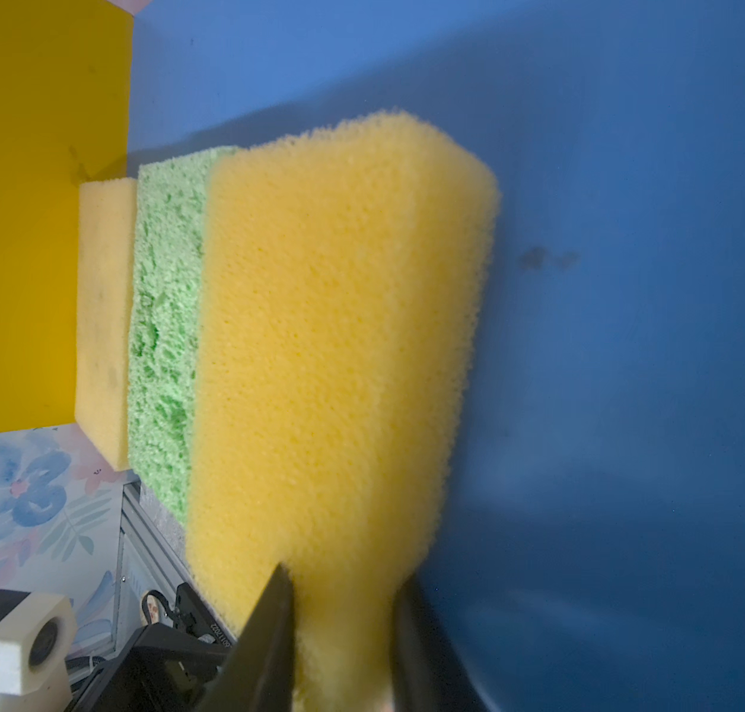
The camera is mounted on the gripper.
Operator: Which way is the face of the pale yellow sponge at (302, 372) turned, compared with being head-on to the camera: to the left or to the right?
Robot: To the left
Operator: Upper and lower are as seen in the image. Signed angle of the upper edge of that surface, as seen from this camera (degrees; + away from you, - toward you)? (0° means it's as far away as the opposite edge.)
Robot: -3
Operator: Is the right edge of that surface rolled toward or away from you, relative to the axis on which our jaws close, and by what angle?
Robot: 39 deg toward me
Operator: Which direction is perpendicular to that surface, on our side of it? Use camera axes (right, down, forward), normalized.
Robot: x=-0.57, y=0.01, z=-0.82
